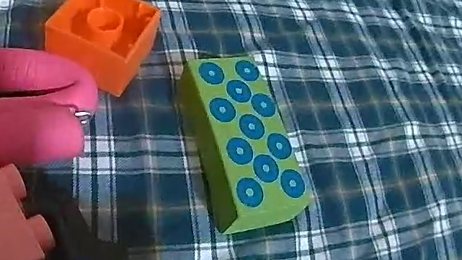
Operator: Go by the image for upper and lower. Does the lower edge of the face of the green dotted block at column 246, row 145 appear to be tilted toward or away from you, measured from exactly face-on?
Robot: Toward.
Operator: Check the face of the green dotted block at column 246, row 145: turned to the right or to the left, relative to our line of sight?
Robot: Right.
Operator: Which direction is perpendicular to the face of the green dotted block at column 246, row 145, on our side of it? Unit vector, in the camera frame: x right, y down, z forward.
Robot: (0.35, -0.55, -0.75)
